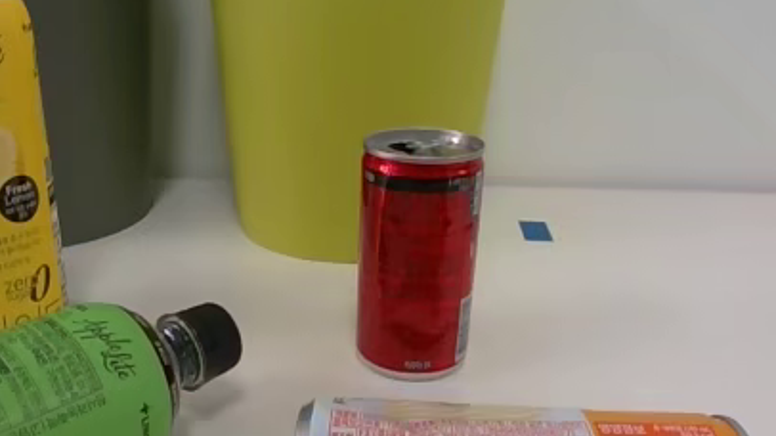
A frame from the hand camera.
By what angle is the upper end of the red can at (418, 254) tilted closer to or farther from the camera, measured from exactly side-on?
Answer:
23° closer to the camera
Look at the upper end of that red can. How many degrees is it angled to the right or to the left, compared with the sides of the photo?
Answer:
3° to the right
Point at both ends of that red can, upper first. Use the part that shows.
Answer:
(424, 129) and (411, 378)
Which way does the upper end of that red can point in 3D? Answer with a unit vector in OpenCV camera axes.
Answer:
(0.03, -0.94, -0.34)
